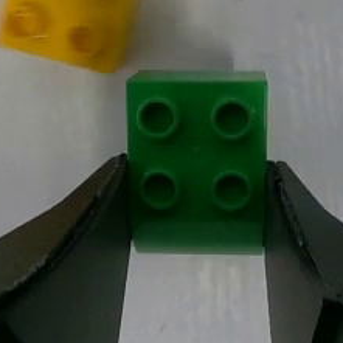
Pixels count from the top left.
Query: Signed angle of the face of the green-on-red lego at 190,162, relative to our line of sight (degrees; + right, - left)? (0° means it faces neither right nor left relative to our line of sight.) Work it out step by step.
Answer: Normal (right, down, forward): x=-0.15, y=0.22, z=-0.96
Result: -7
